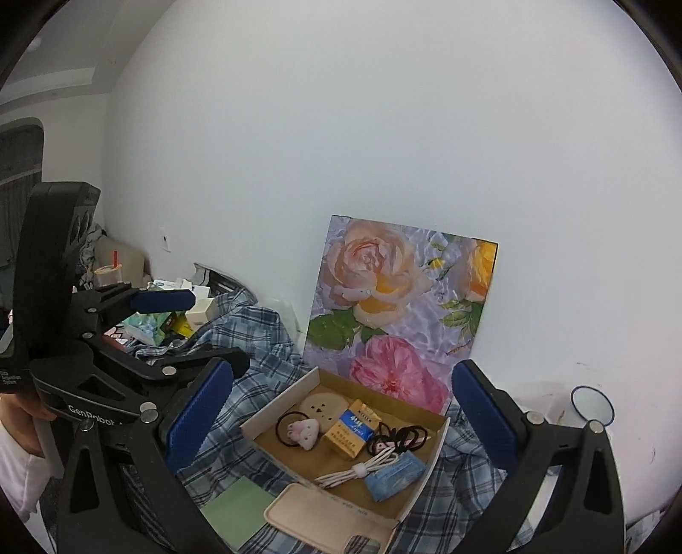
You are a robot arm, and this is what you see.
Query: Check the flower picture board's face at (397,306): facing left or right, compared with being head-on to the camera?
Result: Left
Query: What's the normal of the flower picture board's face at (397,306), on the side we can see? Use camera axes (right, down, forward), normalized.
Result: [-0.53, -0.04, -0.85]
